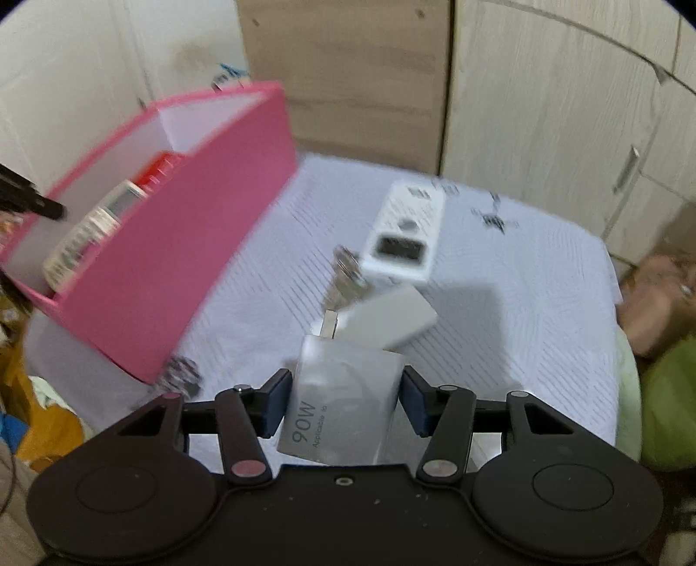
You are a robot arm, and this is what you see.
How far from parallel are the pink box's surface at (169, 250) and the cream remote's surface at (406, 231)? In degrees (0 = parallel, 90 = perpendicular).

86 deg.

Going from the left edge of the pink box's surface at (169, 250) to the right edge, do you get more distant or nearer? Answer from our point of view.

More distant.

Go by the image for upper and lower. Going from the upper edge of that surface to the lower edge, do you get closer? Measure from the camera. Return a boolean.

False

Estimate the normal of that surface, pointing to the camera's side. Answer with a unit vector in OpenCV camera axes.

x=0.95, y=0.20, z=-0.25

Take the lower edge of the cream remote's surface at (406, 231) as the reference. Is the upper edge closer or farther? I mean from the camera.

Farther.

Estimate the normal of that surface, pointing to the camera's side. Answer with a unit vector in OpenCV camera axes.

x=-0.01, y=-0.60, z=-0.80

